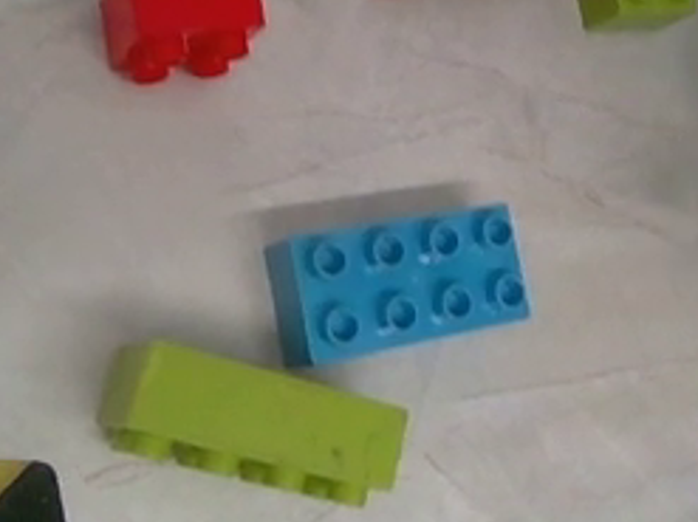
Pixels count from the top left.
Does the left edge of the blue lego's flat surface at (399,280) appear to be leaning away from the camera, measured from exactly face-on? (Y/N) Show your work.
Normal (right, down, forward): [0.38, -0.13, -0.91]
Result: N
